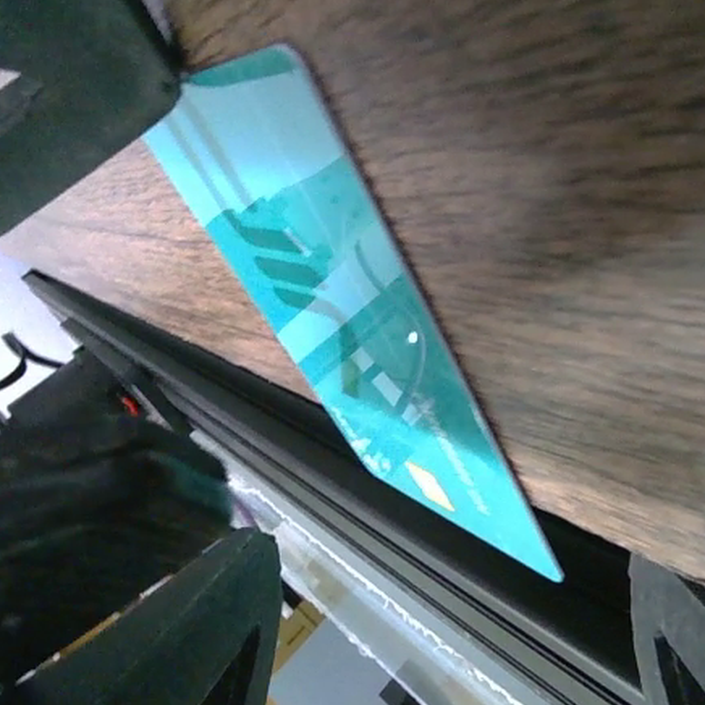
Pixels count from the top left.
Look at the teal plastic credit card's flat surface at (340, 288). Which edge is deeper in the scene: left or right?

left

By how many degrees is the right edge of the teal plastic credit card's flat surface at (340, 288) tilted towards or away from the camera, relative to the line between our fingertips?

towards by 40°

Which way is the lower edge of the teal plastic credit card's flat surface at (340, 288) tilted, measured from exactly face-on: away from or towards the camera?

away

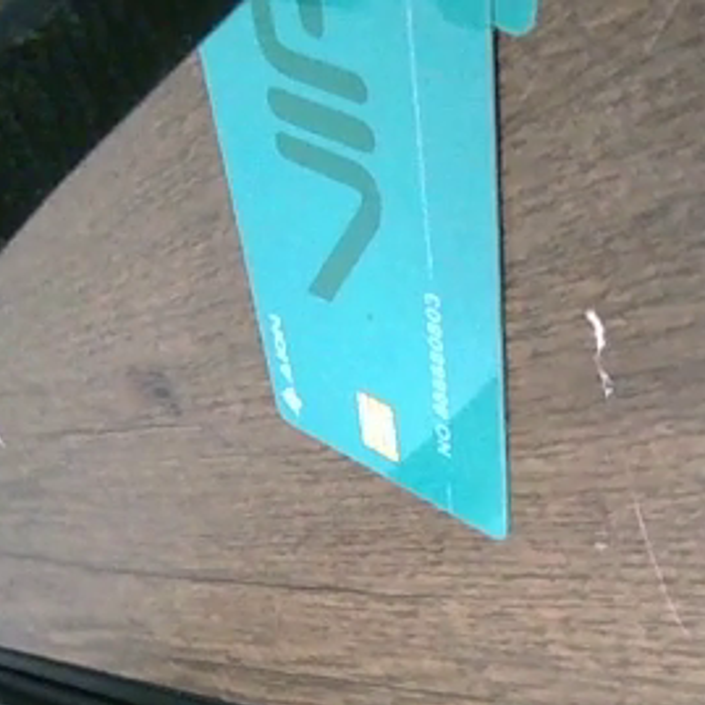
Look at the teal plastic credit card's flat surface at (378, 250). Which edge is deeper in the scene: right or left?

left

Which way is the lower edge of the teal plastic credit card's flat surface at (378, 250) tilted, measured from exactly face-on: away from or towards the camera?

away

